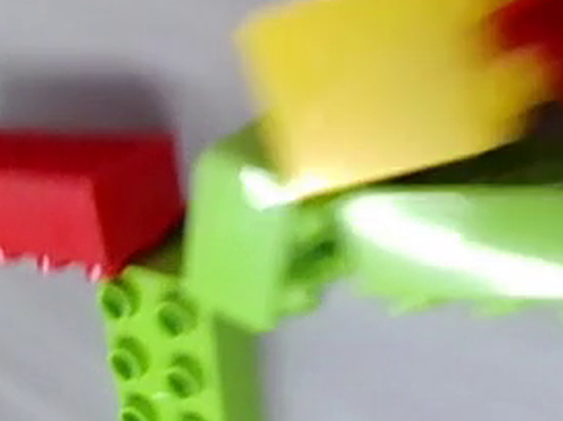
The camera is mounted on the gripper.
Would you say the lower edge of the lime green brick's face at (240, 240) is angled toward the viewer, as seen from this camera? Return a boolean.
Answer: false
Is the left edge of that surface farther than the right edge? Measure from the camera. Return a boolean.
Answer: true
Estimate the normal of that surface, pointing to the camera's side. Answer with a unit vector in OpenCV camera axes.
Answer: x=-0.46, y=0.35, z=-0.81
